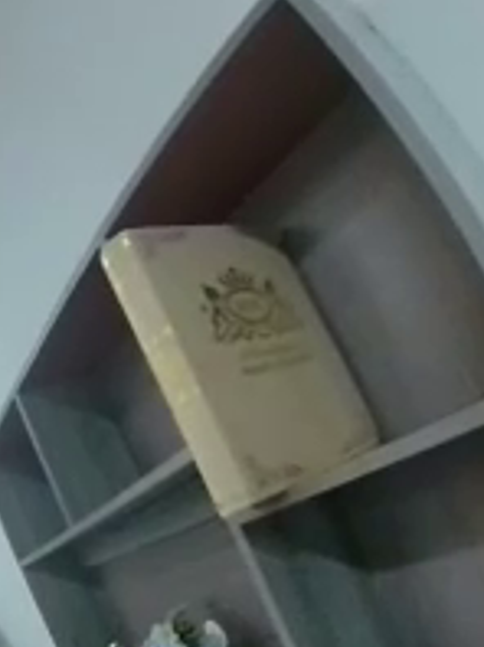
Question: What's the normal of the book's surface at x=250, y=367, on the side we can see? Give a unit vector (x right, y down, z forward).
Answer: x=0.52, y=-0.53, z=-0.68

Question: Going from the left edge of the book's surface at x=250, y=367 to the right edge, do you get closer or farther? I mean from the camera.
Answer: farther

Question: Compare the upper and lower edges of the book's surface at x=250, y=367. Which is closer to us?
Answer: the lower edge

